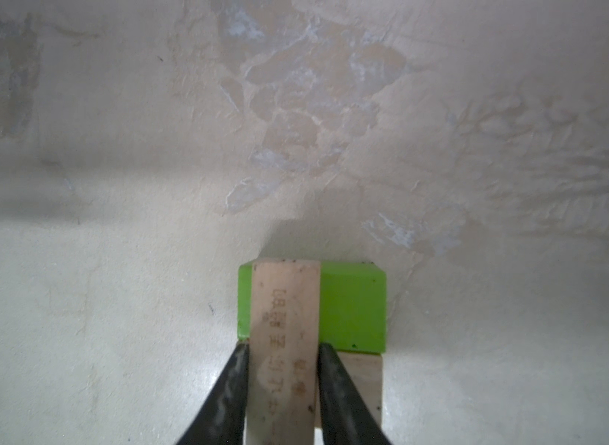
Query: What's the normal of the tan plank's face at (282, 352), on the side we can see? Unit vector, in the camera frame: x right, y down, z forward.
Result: (-0.05, -0.08, -1.00)
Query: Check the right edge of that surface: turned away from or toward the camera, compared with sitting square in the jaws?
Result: toward
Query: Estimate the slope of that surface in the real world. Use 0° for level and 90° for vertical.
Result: 4 degrees
